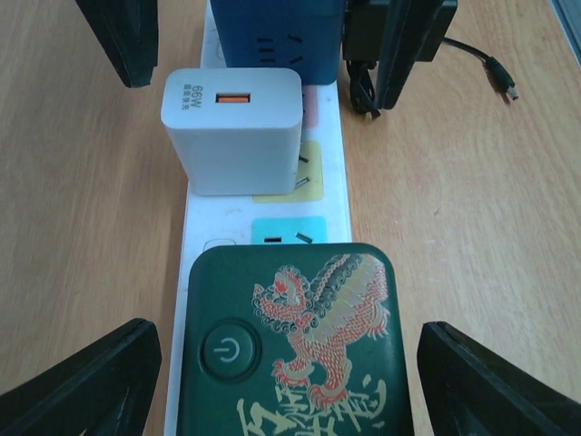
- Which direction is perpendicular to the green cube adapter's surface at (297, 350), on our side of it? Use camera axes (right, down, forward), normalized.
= (-0.03, -0.39, -0.92)
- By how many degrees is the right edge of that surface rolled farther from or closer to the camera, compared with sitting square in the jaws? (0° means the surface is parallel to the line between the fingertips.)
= 1 deg closer to the camera
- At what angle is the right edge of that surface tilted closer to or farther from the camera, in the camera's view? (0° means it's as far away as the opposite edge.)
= 0 deg
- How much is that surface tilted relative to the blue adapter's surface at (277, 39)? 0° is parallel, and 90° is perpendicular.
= 89 deg
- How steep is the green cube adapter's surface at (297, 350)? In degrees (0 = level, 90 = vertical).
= 0 deg
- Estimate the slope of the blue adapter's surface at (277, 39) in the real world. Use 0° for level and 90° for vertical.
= 89 deg
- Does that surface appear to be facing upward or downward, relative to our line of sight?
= downward
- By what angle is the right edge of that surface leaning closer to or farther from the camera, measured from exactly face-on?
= 2 deg farther from the camera
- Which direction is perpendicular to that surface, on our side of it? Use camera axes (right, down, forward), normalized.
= (0.05, 0.93, -0.38)
